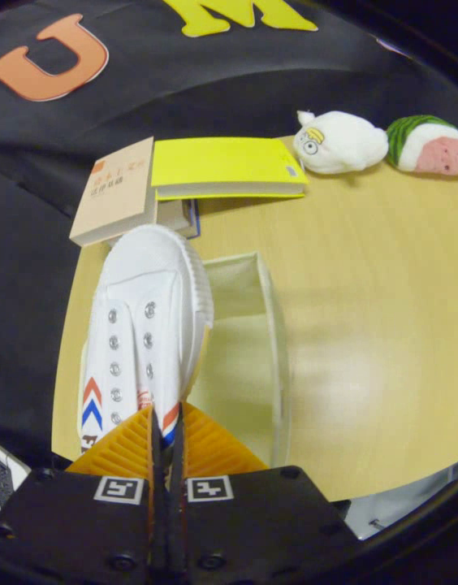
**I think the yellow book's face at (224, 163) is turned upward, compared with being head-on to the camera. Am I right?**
yes

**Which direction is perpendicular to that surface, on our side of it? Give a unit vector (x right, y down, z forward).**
x=0.08, y=-0.37, z=-0.92

